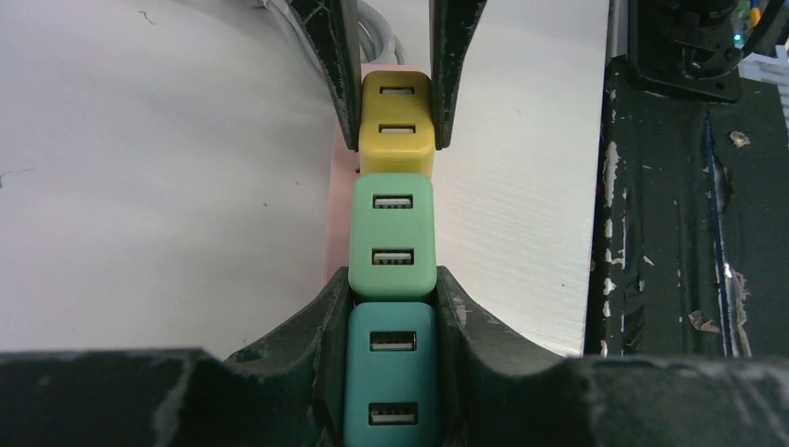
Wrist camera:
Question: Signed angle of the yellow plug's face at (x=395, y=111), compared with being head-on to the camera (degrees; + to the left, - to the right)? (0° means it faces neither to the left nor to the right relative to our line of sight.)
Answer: 0

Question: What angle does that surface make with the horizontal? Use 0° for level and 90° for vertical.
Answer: 3°

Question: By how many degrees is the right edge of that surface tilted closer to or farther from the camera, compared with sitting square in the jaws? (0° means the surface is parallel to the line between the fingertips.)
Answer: 1° farther

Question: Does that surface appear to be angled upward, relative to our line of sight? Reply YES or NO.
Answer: YES

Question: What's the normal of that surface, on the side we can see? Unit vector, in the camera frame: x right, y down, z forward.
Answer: [0.00, -0.42, -0.91]

